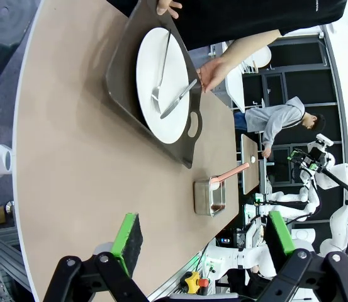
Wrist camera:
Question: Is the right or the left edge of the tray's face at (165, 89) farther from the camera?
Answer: The right edge

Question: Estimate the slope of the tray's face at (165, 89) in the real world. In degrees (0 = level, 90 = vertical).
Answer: 2°

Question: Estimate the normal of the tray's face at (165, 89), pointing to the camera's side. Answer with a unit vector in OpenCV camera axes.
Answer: x=0.88, y=-0.03, z=-0.47

